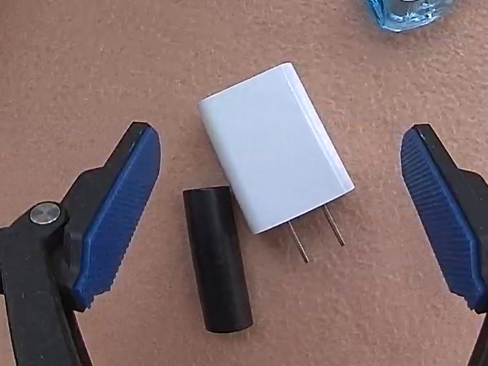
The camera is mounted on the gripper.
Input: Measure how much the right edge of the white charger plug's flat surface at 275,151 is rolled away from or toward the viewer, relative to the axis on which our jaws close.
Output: 0°
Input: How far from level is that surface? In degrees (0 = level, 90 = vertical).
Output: 1°
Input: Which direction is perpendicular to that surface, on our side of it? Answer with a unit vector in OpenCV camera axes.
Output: x=-0.08, y=0.00, z=-1.00
